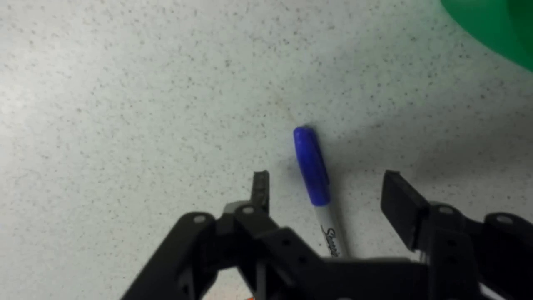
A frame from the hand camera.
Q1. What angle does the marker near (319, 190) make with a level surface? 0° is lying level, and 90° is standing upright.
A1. 2°

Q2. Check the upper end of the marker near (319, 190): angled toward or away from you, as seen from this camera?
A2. toward me

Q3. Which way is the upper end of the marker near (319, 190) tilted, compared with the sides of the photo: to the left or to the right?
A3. to the left

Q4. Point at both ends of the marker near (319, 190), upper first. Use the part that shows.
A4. (300, 126) and (338, 258)

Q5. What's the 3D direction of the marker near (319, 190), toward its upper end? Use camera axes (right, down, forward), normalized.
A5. (-0.30, -0.87, -0.40)

